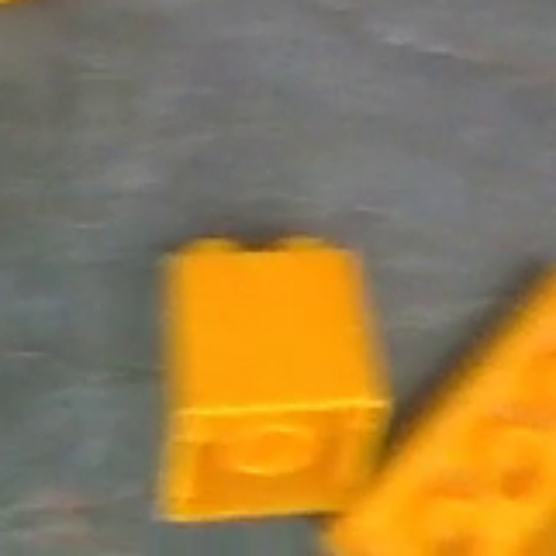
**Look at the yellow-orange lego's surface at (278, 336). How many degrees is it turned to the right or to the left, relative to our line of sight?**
10 deg to the right.

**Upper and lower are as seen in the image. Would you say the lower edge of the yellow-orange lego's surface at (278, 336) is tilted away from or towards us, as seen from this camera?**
Towards us.

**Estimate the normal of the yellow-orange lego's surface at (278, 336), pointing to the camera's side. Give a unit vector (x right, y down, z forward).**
[0.15, -0.60, -0.78]

